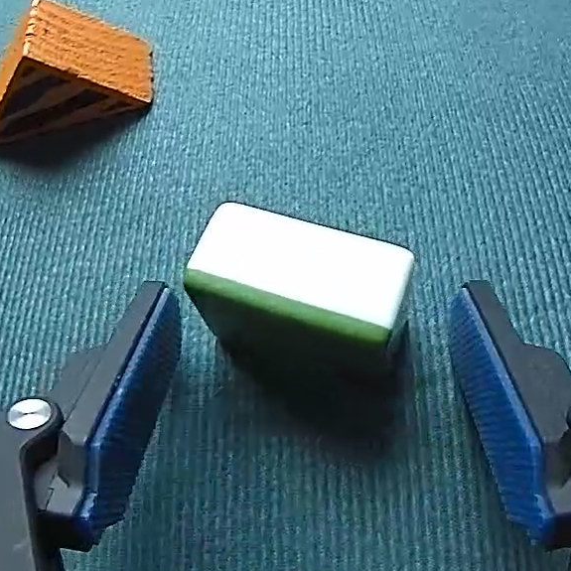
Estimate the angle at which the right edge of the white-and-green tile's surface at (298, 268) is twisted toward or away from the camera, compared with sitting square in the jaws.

3 degrees toward.

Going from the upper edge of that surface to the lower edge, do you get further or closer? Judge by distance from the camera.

Closer.

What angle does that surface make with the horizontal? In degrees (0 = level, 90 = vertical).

2 degrees.

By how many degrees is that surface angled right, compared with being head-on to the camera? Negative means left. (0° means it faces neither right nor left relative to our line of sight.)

-5

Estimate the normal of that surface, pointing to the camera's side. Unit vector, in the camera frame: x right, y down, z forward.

x=-0.10, y=-0.41, z=-0.90

